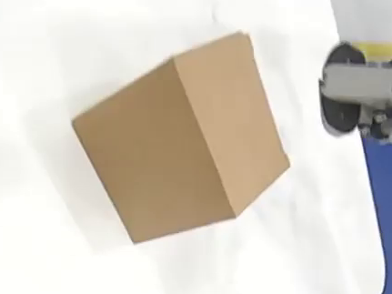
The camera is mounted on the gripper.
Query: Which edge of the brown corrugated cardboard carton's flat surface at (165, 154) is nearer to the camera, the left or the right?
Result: right
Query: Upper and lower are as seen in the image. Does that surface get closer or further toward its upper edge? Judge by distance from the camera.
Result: closer
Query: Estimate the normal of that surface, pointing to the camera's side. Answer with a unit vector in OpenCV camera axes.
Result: [-0.43, 0.29, -0.86]
